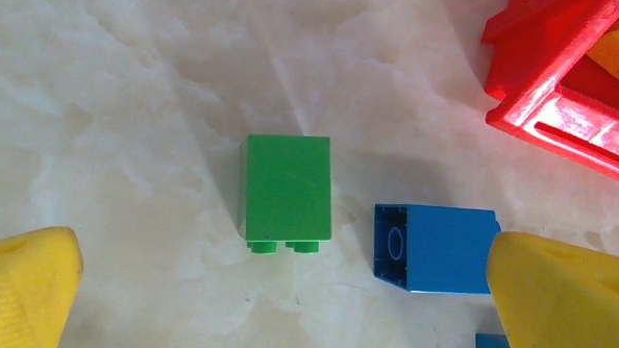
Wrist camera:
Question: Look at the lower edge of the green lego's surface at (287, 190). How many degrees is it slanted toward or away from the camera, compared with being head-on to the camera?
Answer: 1 deg toward.

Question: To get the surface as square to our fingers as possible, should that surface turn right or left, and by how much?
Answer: Turn it 12 deg left.

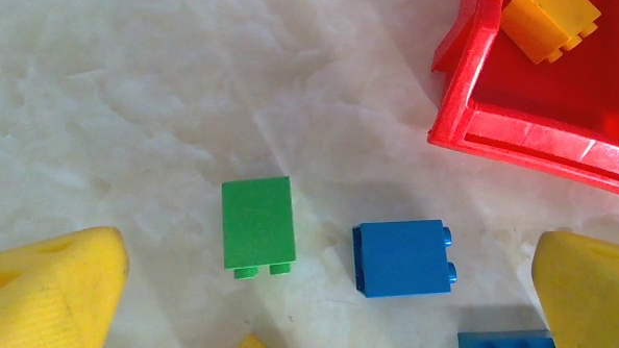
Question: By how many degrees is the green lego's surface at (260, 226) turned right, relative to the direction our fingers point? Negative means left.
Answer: 4

